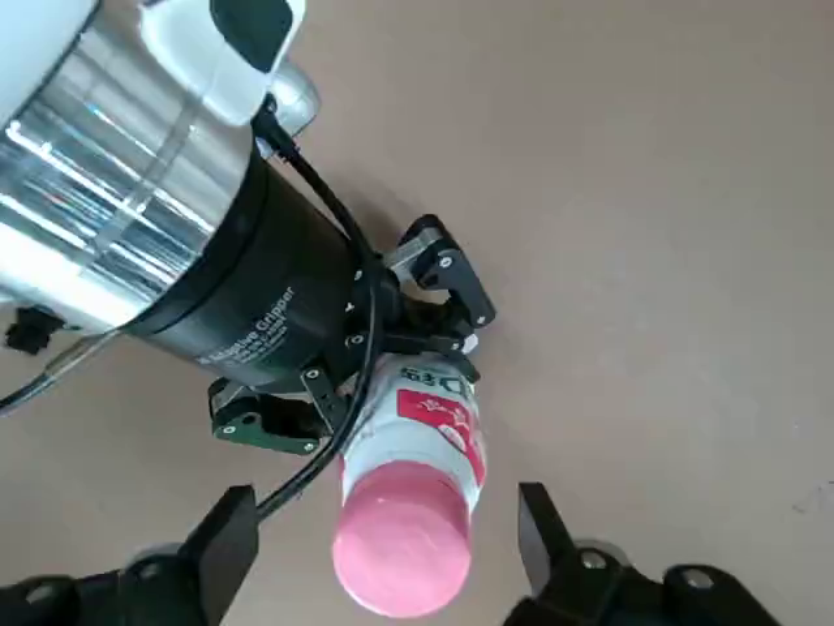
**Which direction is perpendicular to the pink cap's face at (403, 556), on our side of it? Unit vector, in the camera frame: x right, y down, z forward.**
(0.07, -0.09, -0.99)

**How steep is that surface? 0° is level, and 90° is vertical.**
14°

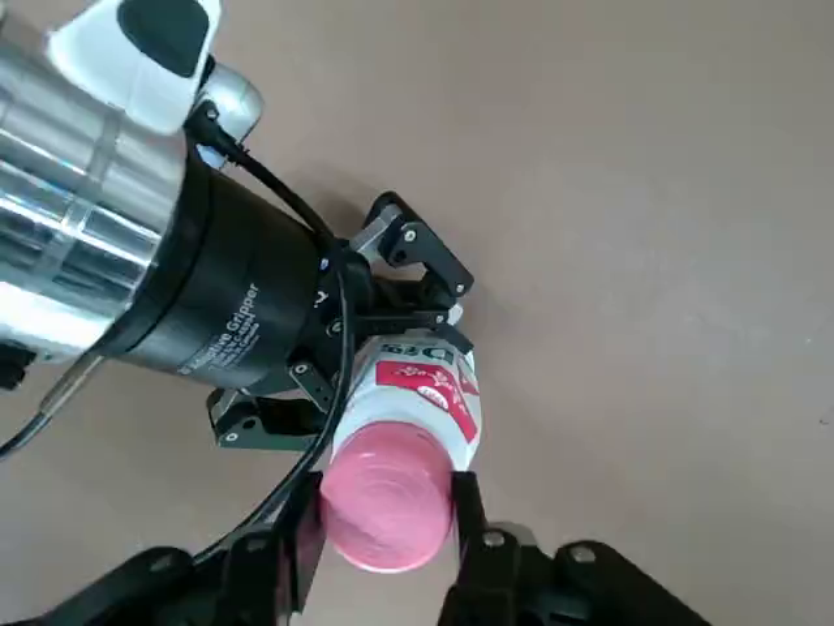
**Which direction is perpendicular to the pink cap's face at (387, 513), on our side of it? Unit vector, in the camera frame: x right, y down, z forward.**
(-0.07, -0.07, -1.00)

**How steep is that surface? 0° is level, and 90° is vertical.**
12°

